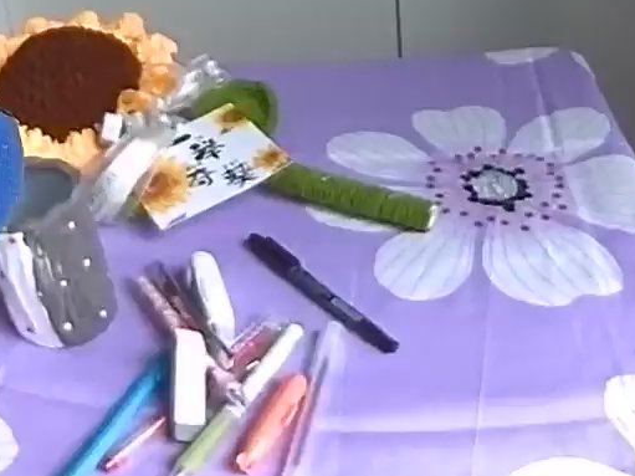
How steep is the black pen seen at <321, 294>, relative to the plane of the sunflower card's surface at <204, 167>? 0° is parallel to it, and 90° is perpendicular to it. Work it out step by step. Ends: right <395, 351>; left <249, 234>
Axis, left to right (right, down, forward): (0.61, 0.48, -0.64)
Other normal: (-0.08, -0.64, -0.76)
Result: 8 deg
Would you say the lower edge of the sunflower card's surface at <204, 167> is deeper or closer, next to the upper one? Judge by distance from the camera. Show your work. Normal (right, down, forward): (-0.08, -0.64, -0.76)
Result: closer
